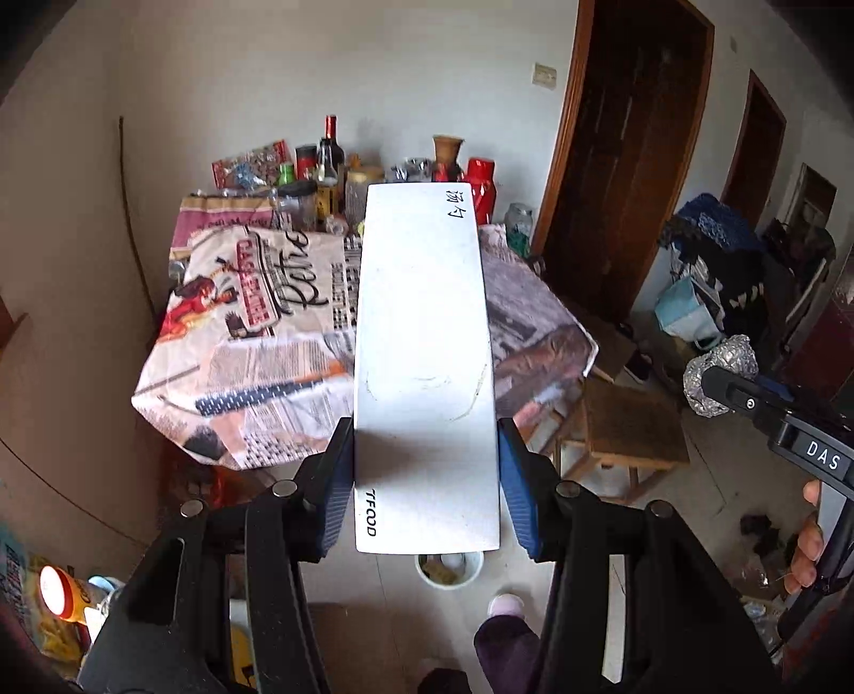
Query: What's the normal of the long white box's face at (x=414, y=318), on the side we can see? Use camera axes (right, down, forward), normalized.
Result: (-0.02, -0.23, -0.97)
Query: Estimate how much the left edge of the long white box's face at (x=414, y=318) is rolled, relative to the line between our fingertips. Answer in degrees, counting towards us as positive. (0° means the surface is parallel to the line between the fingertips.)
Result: -2
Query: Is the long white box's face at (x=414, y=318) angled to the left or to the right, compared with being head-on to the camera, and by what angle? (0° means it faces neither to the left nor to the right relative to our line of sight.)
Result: left by 3 degrees
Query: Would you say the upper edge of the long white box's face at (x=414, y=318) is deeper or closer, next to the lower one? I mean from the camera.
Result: deeper
